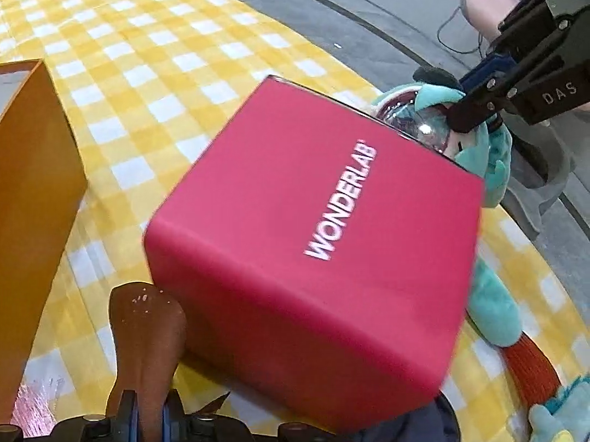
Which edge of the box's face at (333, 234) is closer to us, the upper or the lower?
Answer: lower
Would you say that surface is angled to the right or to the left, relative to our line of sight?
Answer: right
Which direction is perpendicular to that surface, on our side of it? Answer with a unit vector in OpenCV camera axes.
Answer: [0.19, -0.56, -0.80]
